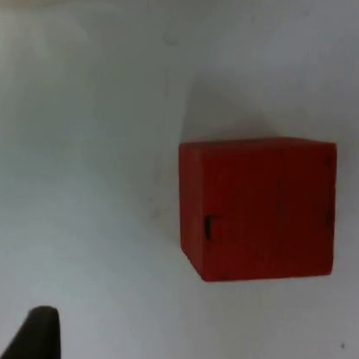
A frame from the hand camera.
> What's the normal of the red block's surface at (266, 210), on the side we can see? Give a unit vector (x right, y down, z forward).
x=0.16, y=0.06, z=-0.99
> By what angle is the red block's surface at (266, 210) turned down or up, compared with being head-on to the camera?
Down by 7 degrees
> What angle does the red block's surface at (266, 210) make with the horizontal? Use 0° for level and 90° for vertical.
2 degrees
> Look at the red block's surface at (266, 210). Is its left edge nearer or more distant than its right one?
Nearer
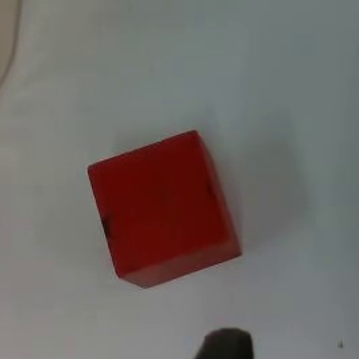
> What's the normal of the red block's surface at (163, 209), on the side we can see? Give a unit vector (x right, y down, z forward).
x=-0.19, y=-0.26, z=-0.95
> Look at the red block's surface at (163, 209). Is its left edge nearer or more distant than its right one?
More distant
